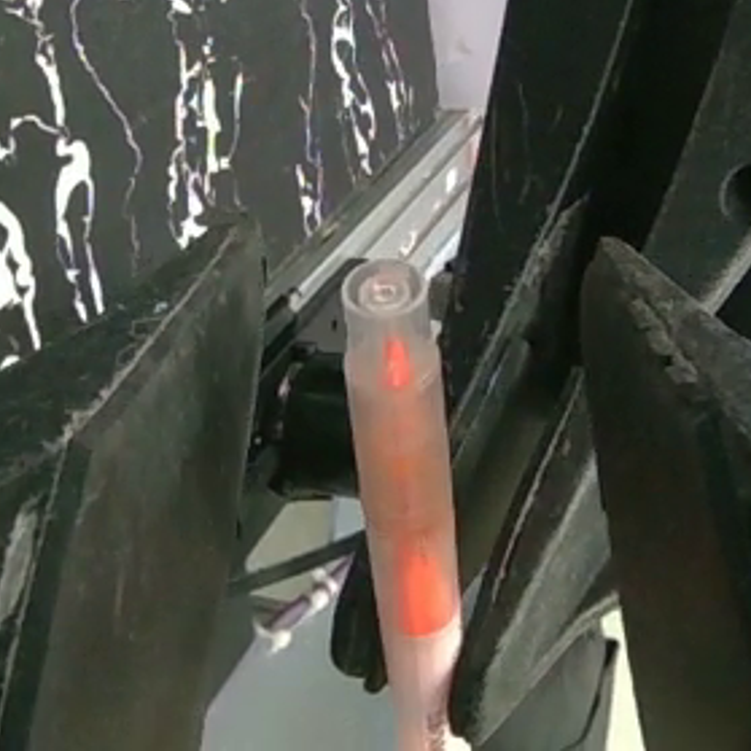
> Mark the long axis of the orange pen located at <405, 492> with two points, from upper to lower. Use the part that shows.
<377, 262> and <436, 750>
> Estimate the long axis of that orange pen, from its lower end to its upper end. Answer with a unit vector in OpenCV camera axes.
x=-0.09, y=-0.69, z=-0.72
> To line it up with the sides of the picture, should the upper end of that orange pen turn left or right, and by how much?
Turn it right by 7°.
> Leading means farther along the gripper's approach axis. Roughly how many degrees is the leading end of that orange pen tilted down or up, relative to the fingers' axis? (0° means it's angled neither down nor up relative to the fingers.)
Up by 74°.
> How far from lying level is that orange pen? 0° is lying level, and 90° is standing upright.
7°.
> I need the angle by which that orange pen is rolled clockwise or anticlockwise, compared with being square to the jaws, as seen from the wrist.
Anticlockwise by 3°.
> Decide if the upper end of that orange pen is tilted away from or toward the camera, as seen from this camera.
Toward.
